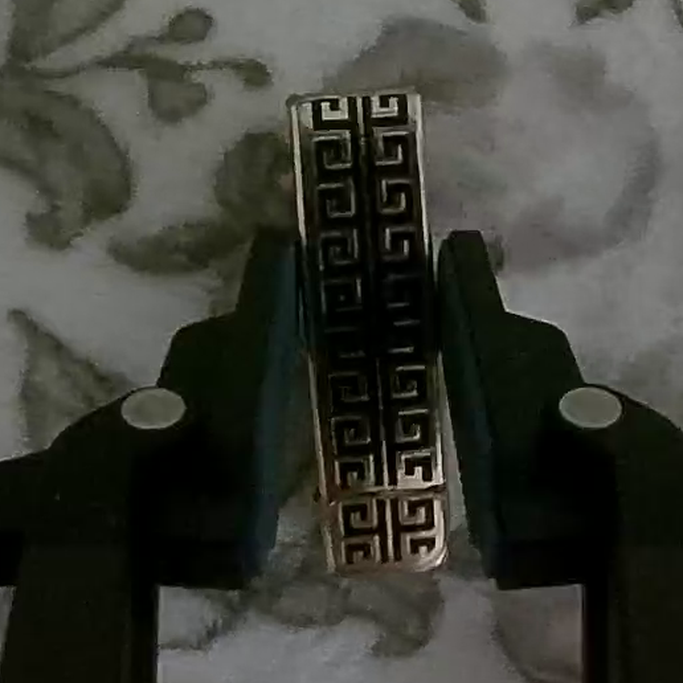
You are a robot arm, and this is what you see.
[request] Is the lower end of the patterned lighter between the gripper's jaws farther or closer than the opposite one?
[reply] Farther
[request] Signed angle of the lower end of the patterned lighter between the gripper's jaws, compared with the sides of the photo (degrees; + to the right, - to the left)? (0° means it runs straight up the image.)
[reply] 4
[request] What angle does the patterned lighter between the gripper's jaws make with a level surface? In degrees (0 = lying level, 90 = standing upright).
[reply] 8°
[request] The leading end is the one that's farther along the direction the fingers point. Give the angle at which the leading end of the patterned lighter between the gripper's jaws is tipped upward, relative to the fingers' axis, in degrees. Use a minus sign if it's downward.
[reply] 68
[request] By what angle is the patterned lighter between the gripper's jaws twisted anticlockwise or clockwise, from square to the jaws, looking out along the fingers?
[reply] 5° anticlockwise
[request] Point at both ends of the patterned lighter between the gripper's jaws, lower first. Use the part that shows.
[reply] (x=391, y=571) and (x=356, y=92)
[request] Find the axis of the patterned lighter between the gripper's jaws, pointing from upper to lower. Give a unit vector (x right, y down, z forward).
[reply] x=0.07, y=0.97, z=0.24
